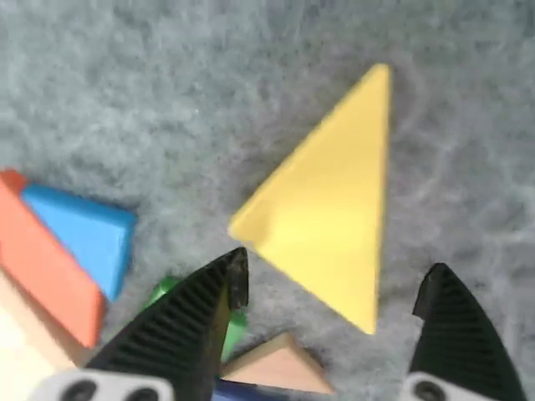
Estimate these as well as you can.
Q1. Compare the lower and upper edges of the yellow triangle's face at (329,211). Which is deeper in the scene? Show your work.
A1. Normal (right, down, forward): [-0.08, 0.41, -0.91]
Result: lower

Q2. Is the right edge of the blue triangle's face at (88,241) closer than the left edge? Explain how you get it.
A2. Normal (right, down, forward): [-0.08, 0.41, -0.91]
Result: yep

